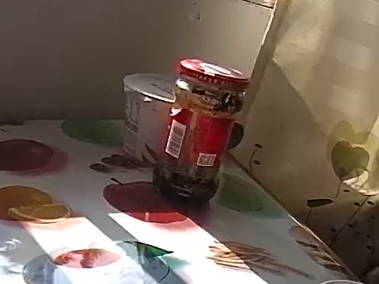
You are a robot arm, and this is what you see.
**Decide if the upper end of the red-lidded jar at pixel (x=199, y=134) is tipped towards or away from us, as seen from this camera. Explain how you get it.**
Ends: upper (x=218, y=64); lower (x=179, y=204)
Axis, lower to upper (right, down, forward): x=0.24, y=-0.91, z=-0.35
Result: Towards us

